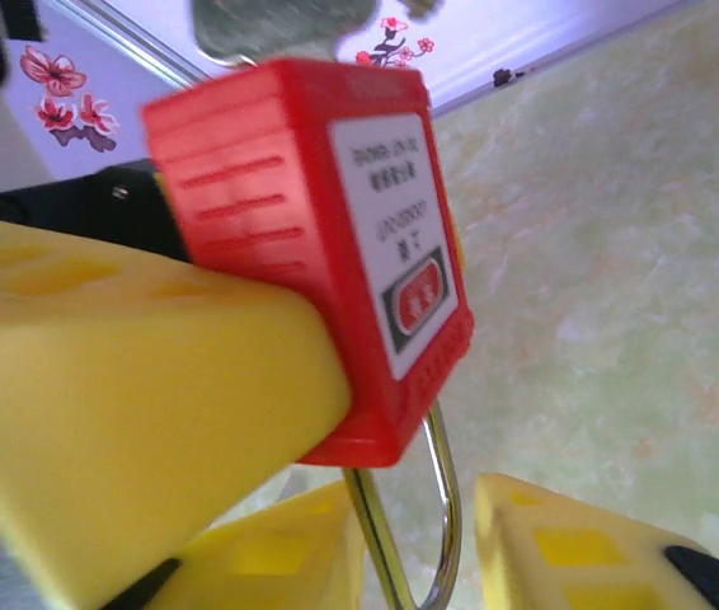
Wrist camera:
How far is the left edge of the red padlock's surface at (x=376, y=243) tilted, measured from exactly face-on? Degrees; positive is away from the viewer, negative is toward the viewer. -61
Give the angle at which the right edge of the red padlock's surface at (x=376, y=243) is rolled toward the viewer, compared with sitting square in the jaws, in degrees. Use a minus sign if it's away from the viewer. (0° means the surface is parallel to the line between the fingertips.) -65
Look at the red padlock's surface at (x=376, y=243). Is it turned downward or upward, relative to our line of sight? Upward.
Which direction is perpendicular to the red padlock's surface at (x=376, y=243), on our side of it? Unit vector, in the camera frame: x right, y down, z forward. x=0.85, y=-0.09, z=-0.52
